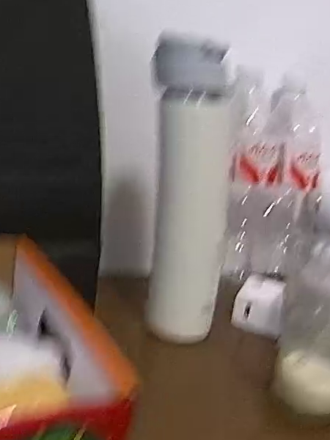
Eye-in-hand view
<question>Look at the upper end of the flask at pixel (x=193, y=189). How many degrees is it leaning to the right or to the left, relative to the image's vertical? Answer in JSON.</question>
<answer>{"direction": "right", "degrees": 3}</answer>
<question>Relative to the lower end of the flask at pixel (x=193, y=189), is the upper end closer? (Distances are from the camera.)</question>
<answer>yes</answer>
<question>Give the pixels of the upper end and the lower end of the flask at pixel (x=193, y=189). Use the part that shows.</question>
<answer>(x=191, y=35) and (x=173, y=343)</answer>
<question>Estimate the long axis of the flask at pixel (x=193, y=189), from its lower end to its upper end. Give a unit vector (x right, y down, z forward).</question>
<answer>[0.10, -0.97, -0.22]</answer>
